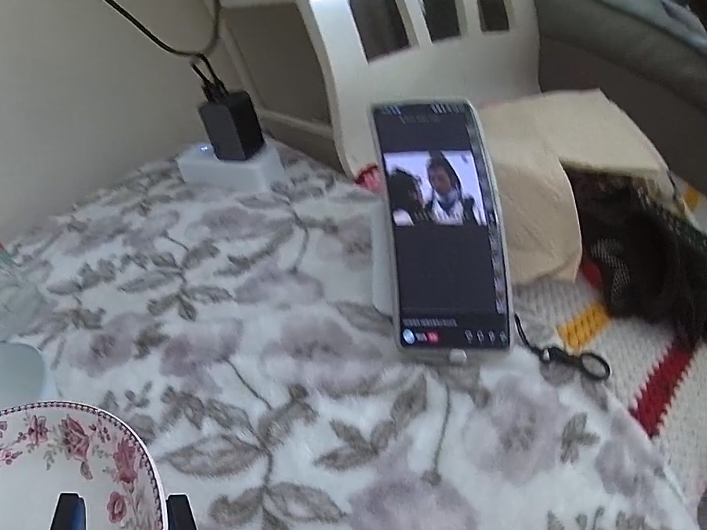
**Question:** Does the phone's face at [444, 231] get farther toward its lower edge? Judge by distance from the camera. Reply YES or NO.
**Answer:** NO

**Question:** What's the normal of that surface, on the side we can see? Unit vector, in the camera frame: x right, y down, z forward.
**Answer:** [-0.09, -0.21, -0.97]

